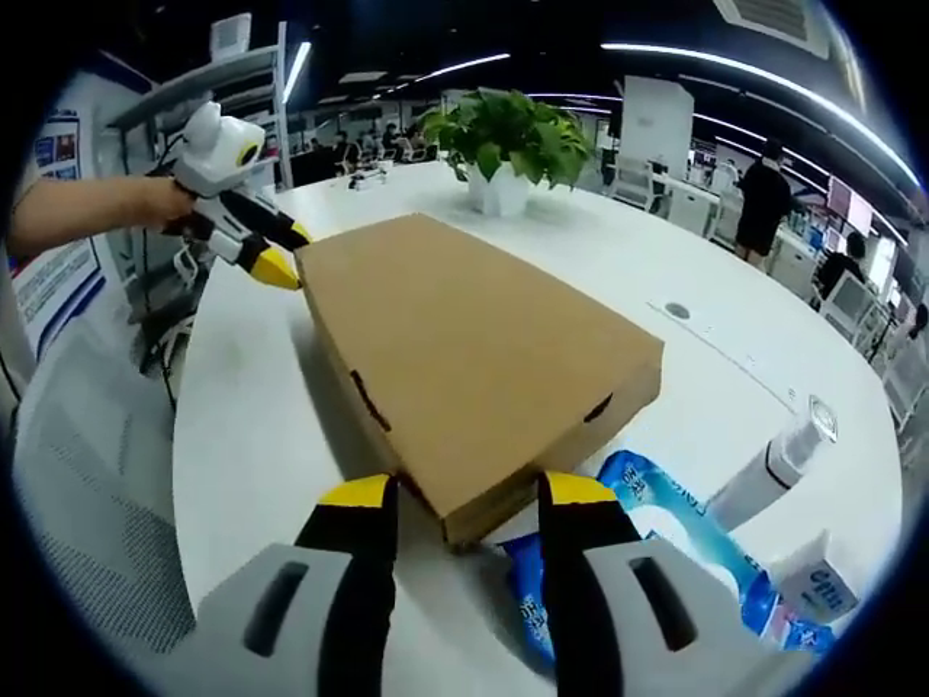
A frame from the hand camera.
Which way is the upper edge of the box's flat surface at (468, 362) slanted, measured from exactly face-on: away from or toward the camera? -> away from the camera
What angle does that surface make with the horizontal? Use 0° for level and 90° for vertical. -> 1°
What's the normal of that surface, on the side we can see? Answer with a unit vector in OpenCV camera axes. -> [-0.02, -0.76, -0.65]
